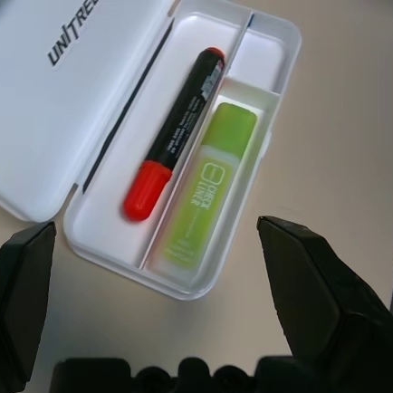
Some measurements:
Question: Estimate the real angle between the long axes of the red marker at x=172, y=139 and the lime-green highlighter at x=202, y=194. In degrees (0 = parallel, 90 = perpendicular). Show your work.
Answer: Ends: upper x=219, y=49; lower x=130, y=219
Axis, lower to upper (right, down, forward): x=0.37, y=-0.82, z=0.43
Other ends: upper x=238, y=106; lower x=167, y=278
Other axis, lower to upper: x=0.34, y=-0.84, z=0.41
Result: 2 deg

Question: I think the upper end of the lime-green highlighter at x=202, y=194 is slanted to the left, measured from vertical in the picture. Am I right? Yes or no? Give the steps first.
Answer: Ends: upper x=238, y=106; lower x=167, y=278
Result: no

